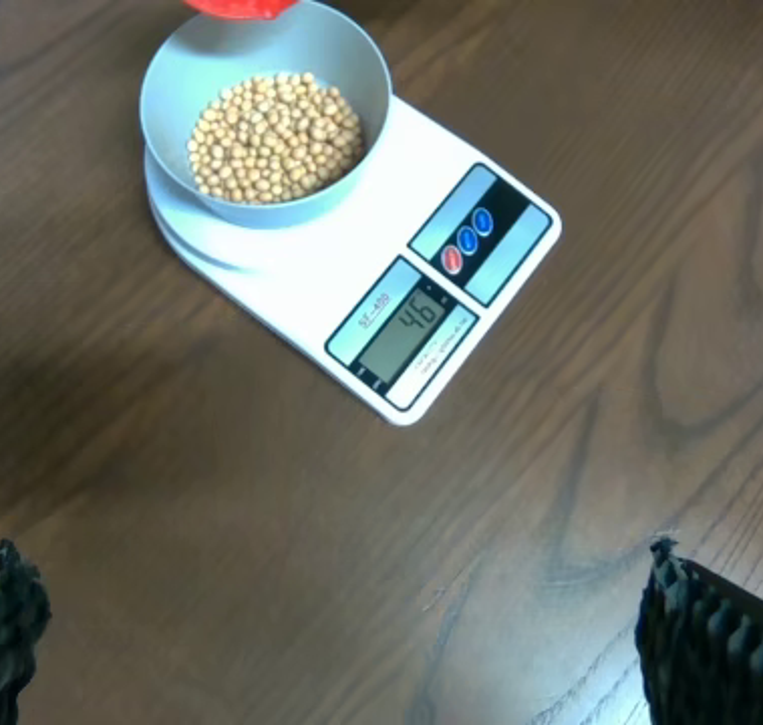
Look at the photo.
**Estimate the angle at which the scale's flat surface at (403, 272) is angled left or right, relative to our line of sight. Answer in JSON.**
{"direction": "right", "degrees": 10}

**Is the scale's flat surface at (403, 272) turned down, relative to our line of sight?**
No.

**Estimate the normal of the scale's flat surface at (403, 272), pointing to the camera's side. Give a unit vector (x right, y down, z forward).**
x=0.13, y=-0.21, z=-0.97

